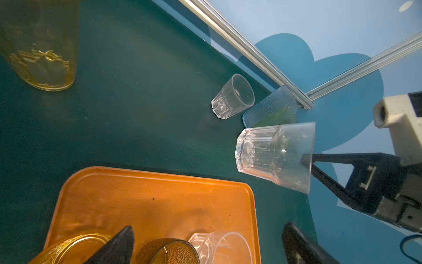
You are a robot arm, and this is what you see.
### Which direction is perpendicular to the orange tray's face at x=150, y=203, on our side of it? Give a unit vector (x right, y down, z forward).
[0.61, -0.36, -0.70]

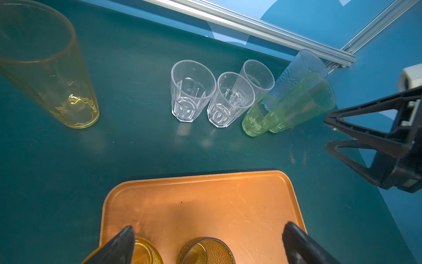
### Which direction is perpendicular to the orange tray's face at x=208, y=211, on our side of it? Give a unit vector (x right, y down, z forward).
[0.35, -0.45, -0.82]

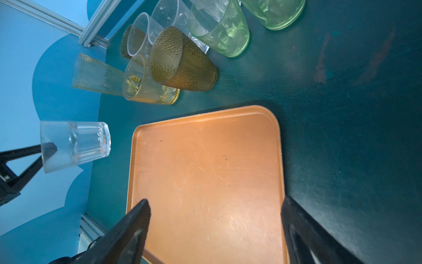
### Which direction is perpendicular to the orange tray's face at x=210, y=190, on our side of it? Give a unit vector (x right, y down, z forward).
[-0.60, -0.09, -0.79]

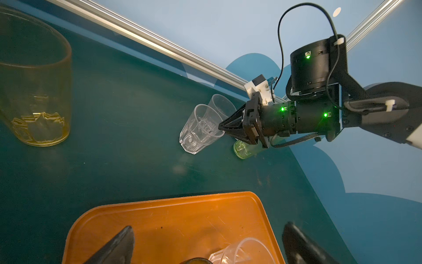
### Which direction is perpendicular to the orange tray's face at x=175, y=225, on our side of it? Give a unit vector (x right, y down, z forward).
[0.53, -0.61, -0.59]

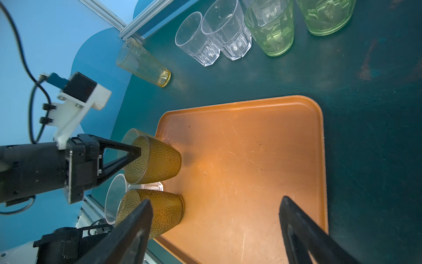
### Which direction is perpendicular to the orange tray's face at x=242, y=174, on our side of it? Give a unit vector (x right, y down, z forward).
[-0.58, -0.27, -0.76]

